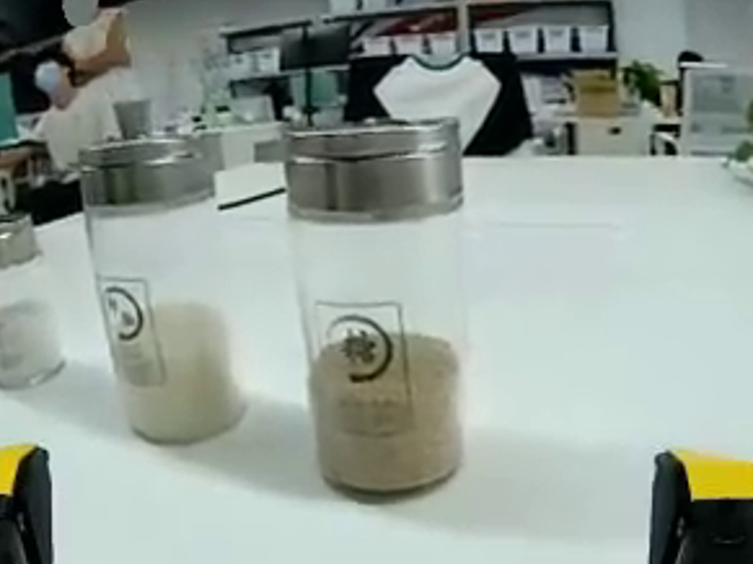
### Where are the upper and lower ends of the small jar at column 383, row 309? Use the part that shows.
column 373, row 123 and column 391, row 495

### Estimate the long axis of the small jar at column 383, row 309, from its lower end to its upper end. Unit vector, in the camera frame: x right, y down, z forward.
(-0.05, -0.94, -0.33)

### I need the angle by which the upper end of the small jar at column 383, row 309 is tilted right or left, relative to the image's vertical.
left by 3°

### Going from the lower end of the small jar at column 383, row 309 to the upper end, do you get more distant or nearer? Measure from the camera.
nearer

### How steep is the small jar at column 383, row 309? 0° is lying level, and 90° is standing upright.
89°

